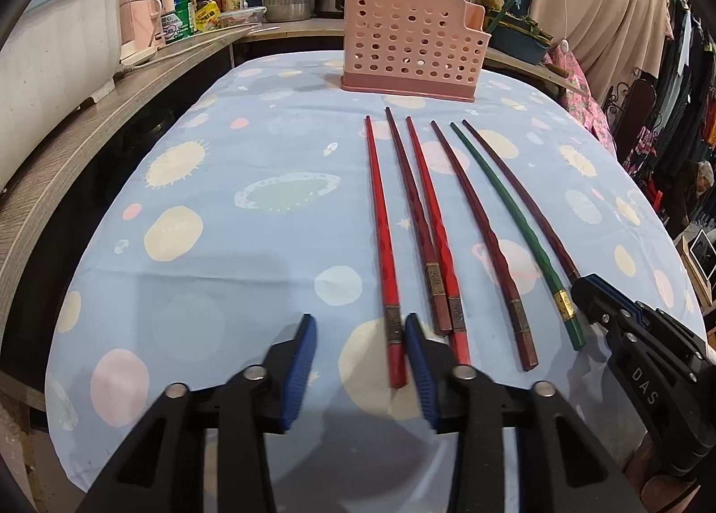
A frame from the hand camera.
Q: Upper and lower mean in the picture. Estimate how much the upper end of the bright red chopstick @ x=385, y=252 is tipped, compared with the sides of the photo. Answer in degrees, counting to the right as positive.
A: -7
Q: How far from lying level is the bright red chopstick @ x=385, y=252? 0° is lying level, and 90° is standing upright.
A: 0°
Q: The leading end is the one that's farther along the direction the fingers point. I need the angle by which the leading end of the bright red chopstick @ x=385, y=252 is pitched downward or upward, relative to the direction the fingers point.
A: 38° upward
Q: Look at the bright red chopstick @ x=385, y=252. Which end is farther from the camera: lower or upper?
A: The upper end
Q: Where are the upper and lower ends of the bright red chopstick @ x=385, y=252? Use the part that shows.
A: x=366, y=116 and x=399, y=388
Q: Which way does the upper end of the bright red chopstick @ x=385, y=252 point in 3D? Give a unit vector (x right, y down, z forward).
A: x=-0.04, y=-0.82, z=0.57
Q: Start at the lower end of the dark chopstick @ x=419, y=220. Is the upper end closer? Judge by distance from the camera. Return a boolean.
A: False
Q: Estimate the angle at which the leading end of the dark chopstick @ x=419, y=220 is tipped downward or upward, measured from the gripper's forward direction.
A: 37° upward
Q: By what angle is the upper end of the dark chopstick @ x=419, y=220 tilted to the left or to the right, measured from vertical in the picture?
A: 14° to the left
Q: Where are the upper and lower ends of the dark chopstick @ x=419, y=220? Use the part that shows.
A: x=386, y=107 and x=444, y=334
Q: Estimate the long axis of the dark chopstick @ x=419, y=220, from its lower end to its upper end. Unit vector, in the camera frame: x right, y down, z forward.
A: x=-0.04, y=-0.81, z=0.58
